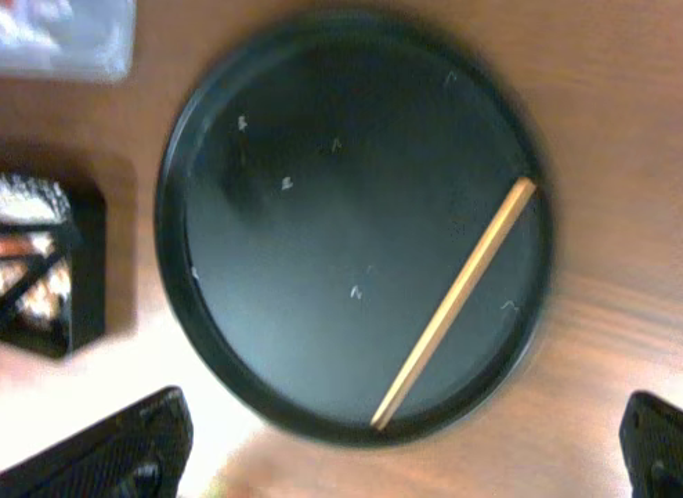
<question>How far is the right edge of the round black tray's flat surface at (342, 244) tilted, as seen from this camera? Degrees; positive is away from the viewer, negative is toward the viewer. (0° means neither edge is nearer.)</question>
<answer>-26</answer>
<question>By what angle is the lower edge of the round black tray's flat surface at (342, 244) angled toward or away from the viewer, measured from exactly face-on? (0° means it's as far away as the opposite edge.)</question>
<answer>away from the viewer by 7 deg</answer>
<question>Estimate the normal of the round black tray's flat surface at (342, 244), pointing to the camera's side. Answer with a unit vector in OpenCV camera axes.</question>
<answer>x=-0.43, y=0.11, z=-0.89</answer>
